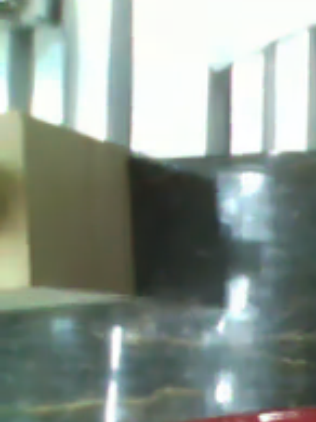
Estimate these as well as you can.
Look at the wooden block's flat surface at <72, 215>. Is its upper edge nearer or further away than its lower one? further away
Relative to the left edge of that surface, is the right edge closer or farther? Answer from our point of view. farther
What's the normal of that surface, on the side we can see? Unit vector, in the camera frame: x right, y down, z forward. [0.87, -0.10, -0.47]
